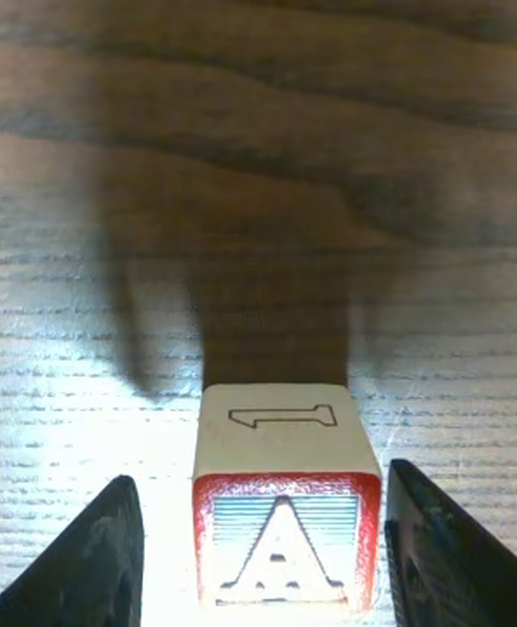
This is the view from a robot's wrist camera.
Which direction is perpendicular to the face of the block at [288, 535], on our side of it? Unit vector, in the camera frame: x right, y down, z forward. x=0.01, y=0.20, z=-0.98
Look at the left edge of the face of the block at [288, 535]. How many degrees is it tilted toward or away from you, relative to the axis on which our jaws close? 0°
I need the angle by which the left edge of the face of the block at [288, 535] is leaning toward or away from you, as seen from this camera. 4° toward
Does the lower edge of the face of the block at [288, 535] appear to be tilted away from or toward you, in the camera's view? Away
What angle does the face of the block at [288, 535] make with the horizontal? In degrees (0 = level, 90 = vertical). 7°
